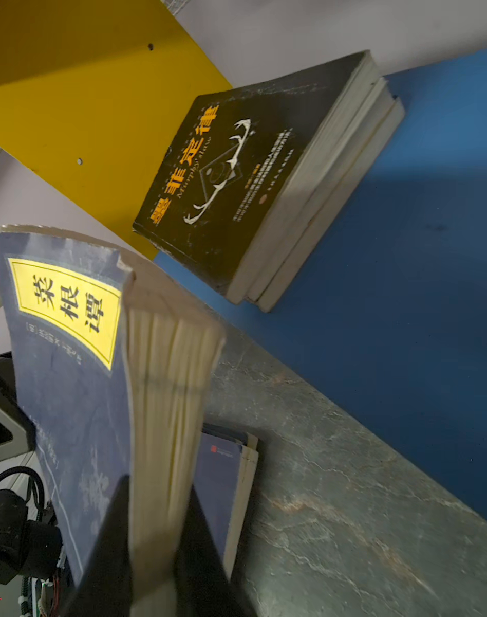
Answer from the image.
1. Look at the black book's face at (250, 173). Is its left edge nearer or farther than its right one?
farther
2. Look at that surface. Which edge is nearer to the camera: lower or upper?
the lower edge
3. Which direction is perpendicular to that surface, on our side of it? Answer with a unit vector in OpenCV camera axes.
x=-0.67, y=-0.37, z=-0.64
